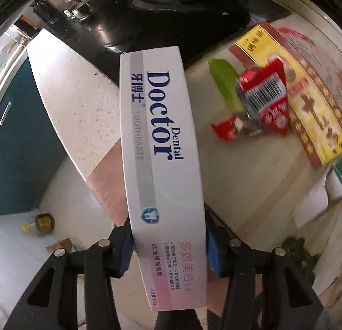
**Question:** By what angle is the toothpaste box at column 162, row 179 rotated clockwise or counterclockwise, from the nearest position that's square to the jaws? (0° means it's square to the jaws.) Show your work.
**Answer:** Ends: upper column 152, row 47; lower column 176, row 310
Axis, lower to upper (right, down, forward): x=-0.09, y=-0.99, z=0.05
Fingers: x=-0.03, y=-0.23, z=0.97
Result: 6° counterclockwise

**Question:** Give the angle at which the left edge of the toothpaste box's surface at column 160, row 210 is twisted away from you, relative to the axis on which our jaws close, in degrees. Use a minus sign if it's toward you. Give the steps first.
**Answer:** Normal (right, down, forward): x=0.01, y=-0.07, z=-1.00
Line between the fingertips: x=1.00, y=0.01, z=0.03
Result: 1

